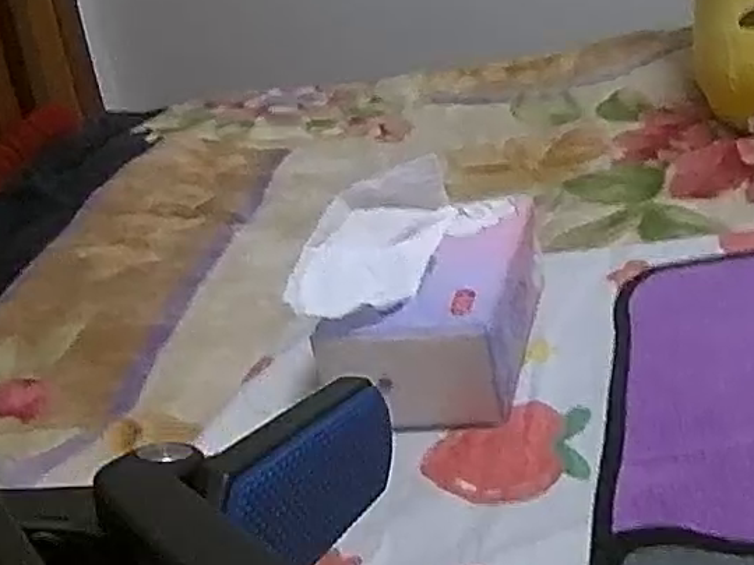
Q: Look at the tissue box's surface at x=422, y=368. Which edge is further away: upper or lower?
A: the lower edge
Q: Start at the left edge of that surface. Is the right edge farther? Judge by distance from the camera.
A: no
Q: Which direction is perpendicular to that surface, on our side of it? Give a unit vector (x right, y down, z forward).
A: (-0.28, 0.42, -0.87)
